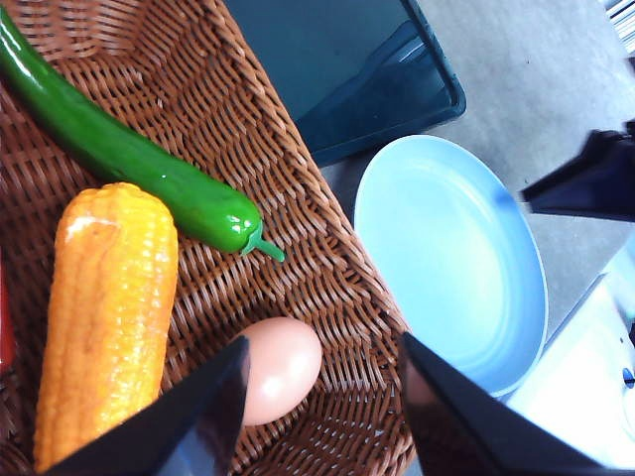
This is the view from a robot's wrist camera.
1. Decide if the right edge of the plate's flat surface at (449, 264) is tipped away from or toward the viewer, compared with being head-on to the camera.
away
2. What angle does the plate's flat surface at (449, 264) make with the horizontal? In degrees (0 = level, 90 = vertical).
1°
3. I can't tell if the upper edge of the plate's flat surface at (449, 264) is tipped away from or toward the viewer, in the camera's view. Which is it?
away
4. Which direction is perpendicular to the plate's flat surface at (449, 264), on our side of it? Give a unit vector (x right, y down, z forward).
[0.51, -0.31, -0.80]
